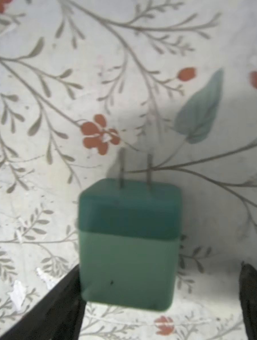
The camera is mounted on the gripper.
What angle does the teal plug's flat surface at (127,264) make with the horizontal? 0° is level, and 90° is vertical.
2°.
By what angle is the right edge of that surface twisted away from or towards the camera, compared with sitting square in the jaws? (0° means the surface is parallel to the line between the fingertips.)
4° towards.
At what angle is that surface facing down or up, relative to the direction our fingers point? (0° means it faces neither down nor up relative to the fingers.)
16° up.
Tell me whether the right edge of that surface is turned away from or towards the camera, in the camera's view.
Towards.
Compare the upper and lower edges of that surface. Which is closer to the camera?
Upper.
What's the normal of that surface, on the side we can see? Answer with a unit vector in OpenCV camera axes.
(-0.24, 0.21, -0.95)
